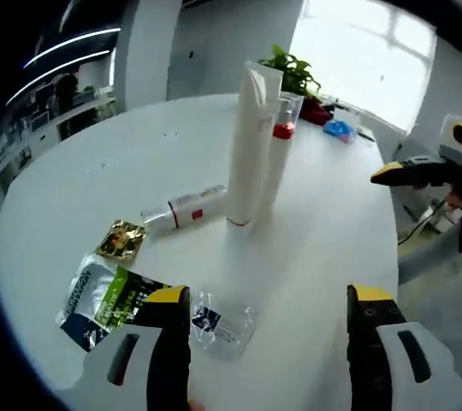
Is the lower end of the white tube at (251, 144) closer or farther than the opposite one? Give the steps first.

Ends: lower (241, 226); upper (264, 63)
Axis, upper to lower (right, down, forward): (-0.03, 0.73, 0.69)
Result: farther

